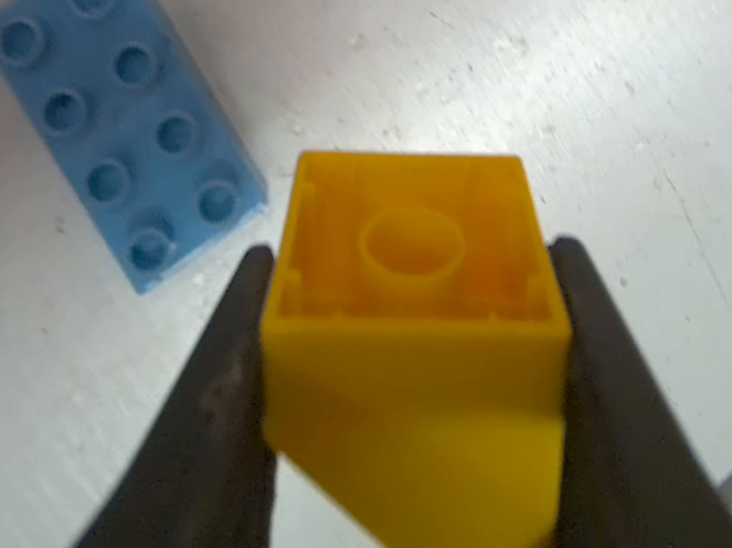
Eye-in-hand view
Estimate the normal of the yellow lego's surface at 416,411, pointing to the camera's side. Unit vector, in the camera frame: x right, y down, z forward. [-0.05, 0.66, -0.75]
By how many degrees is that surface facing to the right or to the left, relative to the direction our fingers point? 2 deg to the left
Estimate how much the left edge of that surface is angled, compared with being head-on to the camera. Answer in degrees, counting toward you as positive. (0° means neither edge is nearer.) 0
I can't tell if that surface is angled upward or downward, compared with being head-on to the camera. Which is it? downward
